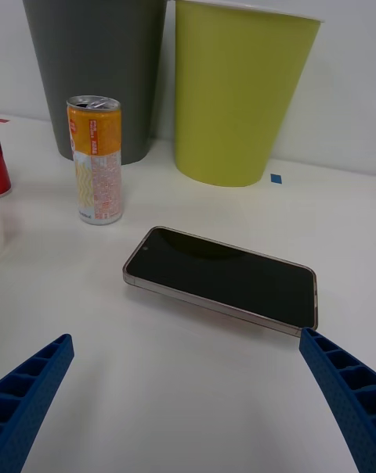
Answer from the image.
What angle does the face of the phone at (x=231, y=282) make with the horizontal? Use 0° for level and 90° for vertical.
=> 1°
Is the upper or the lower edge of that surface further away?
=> The upper edge
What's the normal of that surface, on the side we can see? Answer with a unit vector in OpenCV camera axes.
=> [0.12, -0.80, -0.59]
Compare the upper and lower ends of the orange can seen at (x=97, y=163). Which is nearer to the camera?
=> The upper end
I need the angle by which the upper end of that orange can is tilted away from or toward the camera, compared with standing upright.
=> Away from the camera by 1°
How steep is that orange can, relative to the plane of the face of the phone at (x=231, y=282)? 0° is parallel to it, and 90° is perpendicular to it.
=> 88°
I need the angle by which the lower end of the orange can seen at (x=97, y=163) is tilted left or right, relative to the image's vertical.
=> Right by 5°
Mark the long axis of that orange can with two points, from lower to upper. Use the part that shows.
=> (x=103, y=224) and (x=91, y=95)
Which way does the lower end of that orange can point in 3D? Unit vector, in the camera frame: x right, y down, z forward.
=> [-0.08, 0.82, 0.57]
